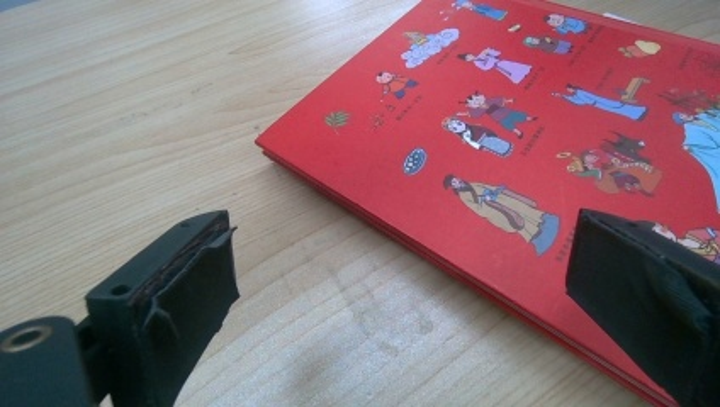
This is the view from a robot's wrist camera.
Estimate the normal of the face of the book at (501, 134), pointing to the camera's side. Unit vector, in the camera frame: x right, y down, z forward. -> x=-0.10, y=-0.54, z=-0.84
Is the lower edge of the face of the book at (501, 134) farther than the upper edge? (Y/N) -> N
